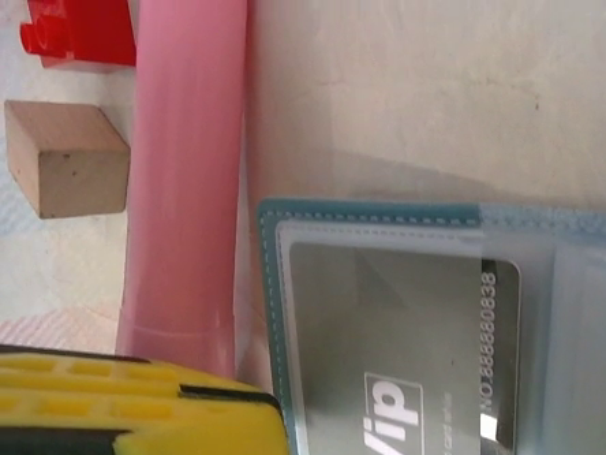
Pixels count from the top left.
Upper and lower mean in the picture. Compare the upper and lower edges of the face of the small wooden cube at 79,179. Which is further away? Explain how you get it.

Normal (right, down, forward): (0.54, 0.61, -0.58)
Result: Lower.

